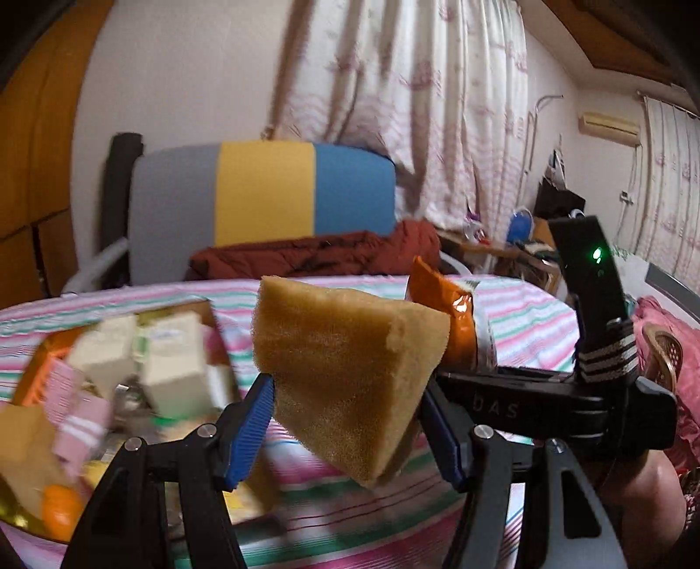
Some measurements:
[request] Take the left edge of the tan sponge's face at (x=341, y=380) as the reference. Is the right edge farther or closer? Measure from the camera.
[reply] Closer
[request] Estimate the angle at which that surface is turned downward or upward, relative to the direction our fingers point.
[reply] Upward by 7°
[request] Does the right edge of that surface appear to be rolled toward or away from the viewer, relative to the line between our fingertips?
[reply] Toward the viewer
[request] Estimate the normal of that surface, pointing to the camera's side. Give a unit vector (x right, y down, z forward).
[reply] x=-0.50, y=0.05, z=-0.87
